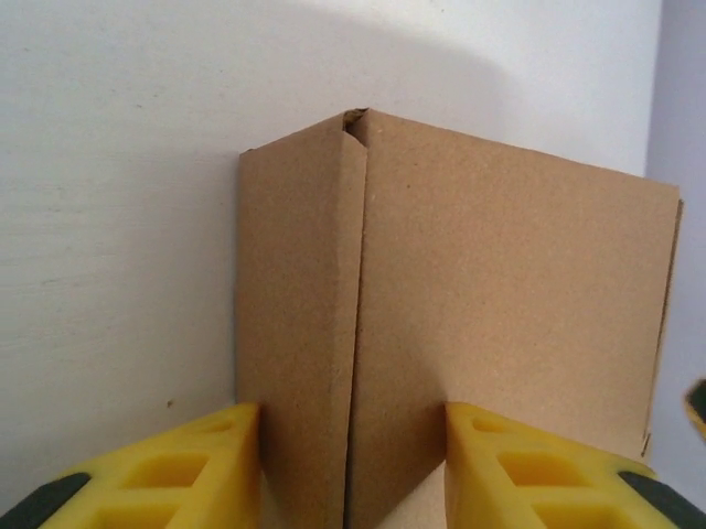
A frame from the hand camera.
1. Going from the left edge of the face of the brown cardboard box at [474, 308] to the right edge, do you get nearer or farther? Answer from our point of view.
Farther.
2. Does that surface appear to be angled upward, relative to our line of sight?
No.
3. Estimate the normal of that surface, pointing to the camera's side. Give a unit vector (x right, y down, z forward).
x=0.58, y=0.12, z=-0.81
